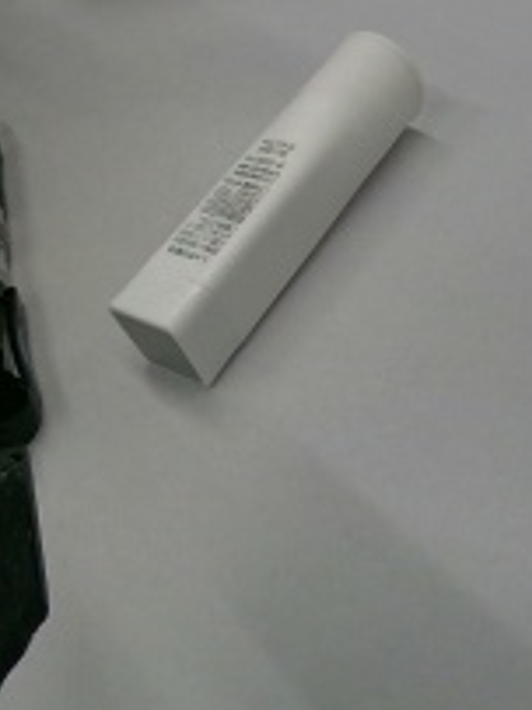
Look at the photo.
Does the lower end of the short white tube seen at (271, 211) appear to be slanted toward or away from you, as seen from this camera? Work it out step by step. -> Ends: lower (148, 358); upper (404, 54)
Axis, upper to lower (right, down, forward): [-0.58, 0.74, -0.34]
Result: toward
